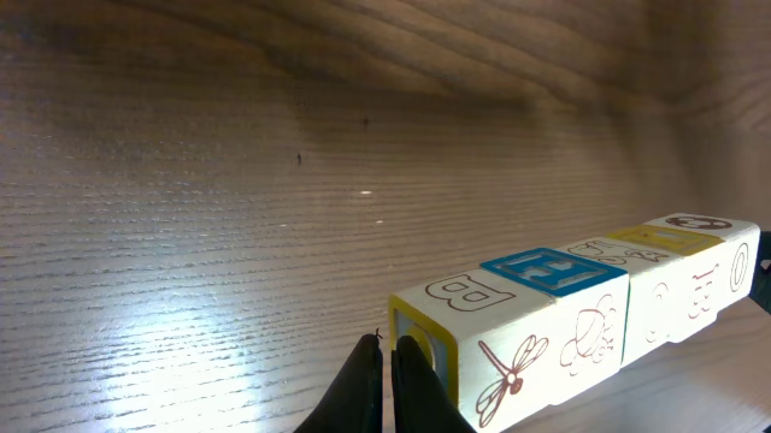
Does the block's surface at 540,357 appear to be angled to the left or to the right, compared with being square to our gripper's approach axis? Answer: To the right
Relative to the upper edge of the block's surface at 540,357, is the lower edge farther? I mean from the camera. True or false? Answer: True
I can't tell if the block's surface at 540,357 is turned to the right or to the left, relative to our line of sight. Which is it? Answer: To the right
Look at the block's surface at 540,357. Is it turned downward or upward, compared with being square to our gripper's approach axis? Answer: Upward
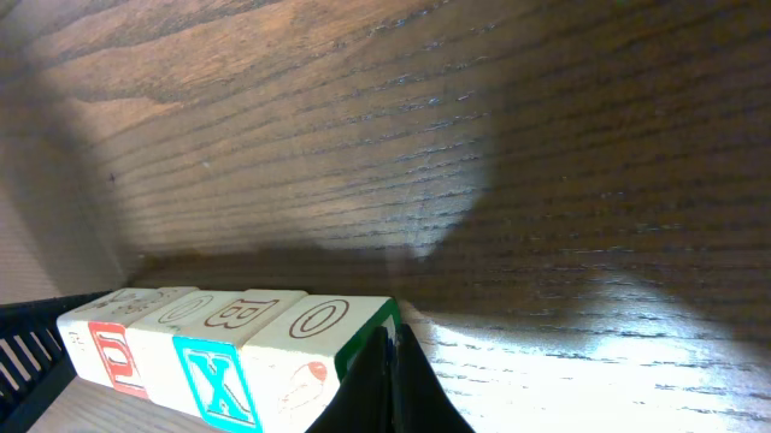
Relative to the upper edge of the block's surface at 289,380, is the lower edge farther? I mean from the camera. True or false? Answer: True
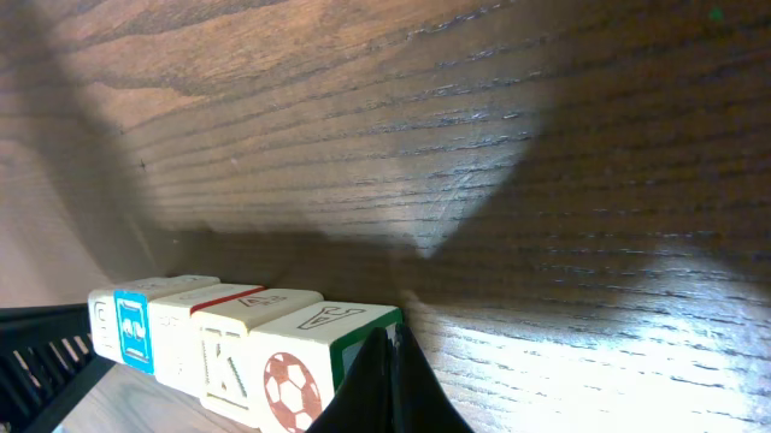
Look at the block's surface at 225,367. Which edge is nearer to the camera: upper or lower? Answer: The upper edge
